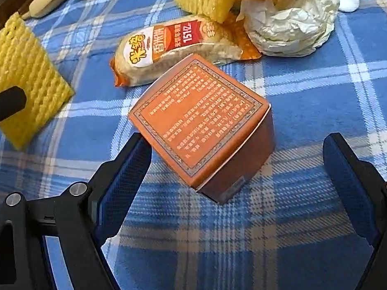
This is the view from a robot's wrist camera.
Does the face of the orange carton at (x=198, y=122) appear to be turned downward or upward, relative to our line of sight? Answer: up
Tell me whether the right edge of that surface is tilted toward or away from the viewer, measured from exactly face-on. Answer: toward
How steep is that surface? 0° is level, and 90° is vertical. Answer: 0°
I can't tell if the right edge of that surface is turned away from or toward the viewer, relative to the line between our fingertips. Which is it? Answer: toward
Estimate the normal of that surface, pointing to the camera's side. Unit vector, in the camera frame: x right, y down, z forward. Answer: x=-0.30, y=-0.36, z=-0.88
